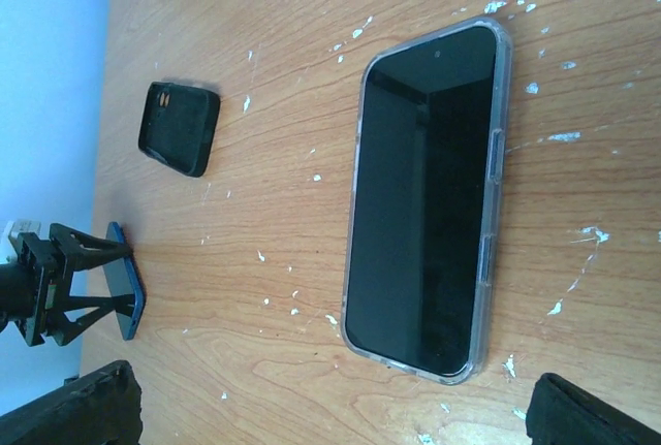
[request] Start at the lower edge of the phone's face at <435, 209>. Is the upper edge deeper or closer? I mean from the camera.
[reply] deeper
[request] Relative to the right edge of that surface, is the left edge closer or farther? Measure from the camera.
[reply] farther
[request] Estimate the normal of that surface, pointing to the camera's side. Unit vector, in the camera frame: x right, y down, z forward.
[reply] (-0.72, -0.09, -0.68)
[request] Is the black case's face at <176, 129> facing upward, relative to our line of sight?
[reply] yes
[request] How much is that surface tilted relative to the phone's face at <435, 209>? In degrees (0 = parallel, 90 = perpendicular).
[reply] 1°
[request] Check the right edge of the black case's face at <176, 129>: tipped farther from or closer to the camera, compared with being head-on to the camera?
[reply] closer
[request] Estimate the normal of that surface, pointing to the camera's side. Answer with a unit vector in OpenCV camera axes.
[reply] (-0.72, -0.11, -0.69)
